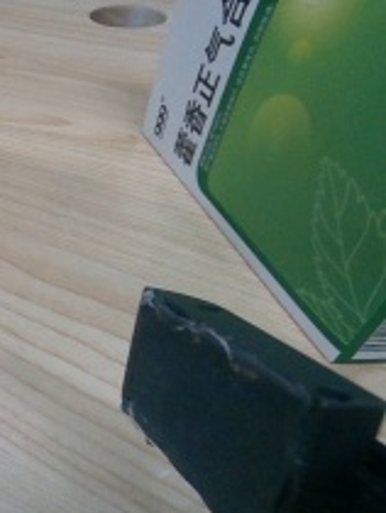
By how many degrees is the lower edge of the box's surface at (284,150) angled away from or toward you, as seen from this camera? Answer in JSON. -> {"direction": "away", "degrees": 2}
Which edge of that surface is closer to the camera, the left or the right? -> Right
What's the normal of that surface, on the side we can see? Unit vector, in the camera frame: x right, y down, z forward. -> [-0.87, 0.07, -0.49]
